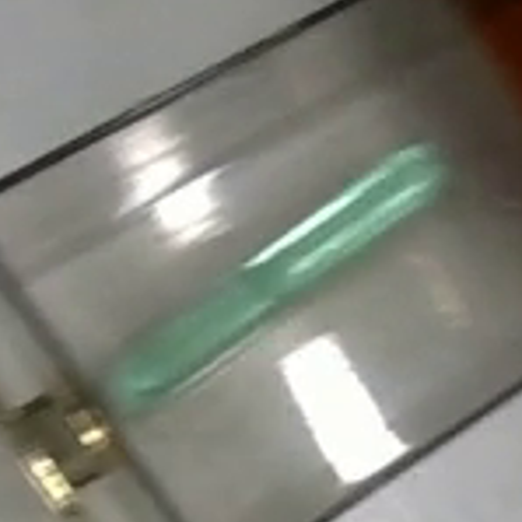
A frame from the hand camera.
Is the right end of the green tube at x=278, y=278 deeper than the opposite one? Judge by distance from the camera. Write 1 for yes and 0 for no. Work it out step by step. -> Ends: right x=442, y=155; left x=115, y=403
Axis, left to right (right, down, forward): x=0.77, y=-0.58, z=0.26
Result: 1
